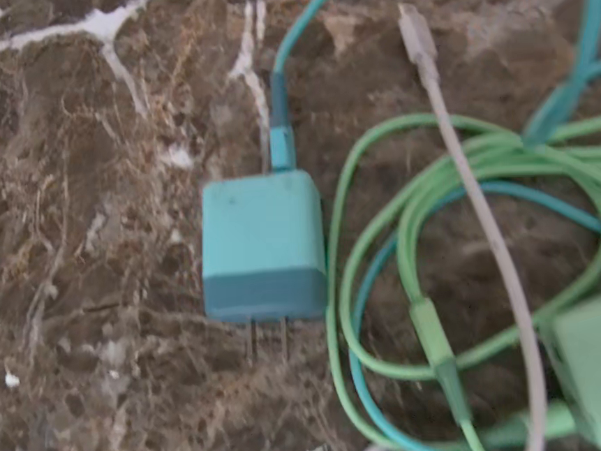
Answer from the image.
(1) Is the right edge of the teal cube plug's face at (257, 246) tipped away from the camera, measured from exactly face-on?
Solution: No
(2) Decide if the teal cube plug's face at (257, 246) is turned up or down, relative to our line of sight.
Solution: Up
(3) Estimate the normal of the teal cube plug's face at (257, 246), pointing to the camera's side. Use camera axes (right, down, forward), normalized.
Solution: (-0.21, -0.25, -0.95)
